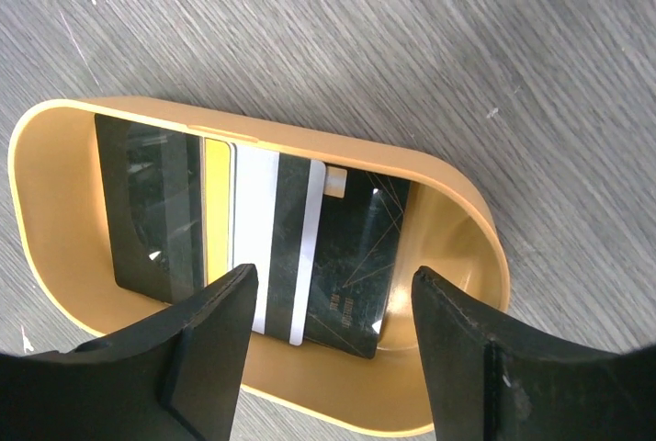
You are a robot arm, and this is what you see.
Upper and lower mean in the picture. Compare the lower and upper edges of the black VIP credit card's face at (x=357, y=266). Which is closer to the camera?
Upper
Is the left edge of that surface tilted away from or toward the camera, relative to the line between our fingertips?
Away
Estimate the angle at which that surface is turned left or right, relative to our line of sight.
Left by 12 deg
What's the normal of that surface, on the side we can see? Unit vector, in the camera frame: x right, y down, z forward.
(-0.26, 0.33, -0.91)
